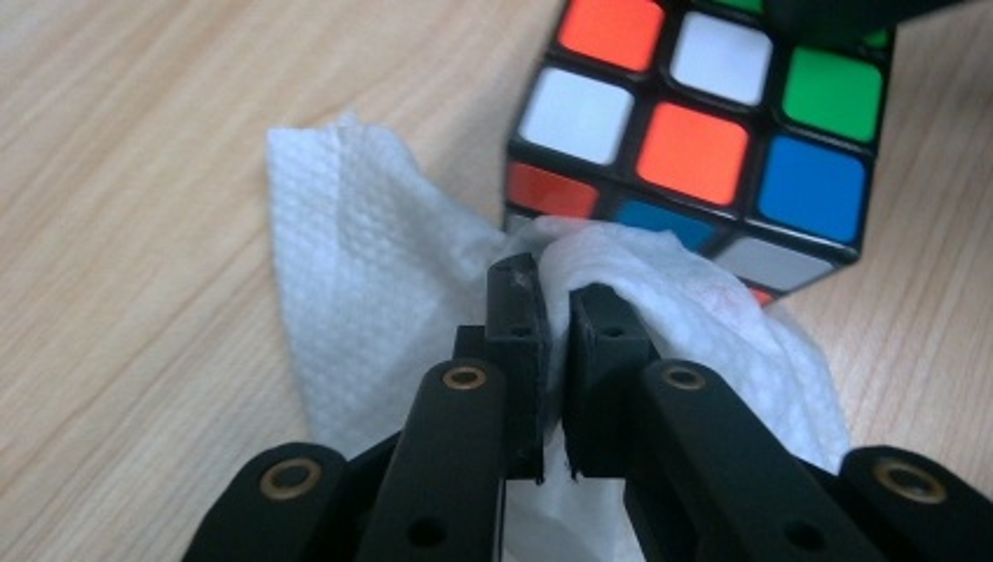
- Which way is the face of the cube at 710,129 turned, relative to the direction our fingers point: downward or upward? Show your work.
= Normal (right, down, forward): x=0.01, y=-0.24, z=-0.97
Fingers: x=0.00, y=-0.30, z=0.95
Result: upward
